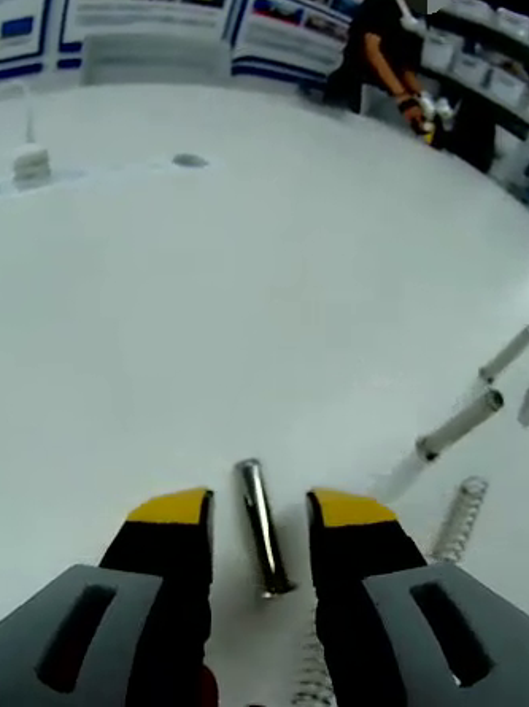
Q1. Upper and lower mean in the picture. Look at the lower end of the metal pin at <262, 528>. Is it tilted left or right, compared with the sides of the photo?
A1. Right.

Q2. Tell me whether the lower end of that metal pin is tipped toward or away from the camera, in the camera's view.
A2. Toward.

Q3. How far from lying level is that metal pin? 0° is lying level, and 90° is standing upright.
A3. 6 deg.

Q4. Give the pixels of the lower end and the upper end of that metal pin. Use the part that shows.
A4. <279, 595> and <245, 459>

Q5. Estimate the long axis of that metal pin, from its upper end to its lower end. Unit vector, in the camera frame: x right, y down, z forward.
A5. [0.23, 0.74, -0.63]

